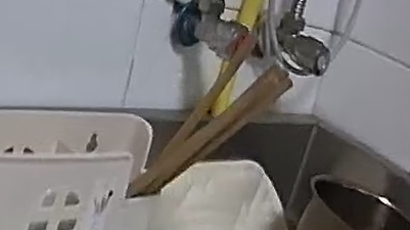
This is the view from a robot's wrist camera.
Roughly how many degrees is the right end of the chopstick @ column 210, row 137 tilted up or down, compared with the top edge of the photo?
39° up
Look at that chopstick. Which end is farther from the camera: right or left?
left
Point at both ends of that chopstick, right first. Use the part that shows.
column 286, row 73 and column 131, row 198
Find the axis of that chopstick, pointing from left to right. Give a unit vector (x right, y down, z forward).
(0.78, -0.60, -0.16)
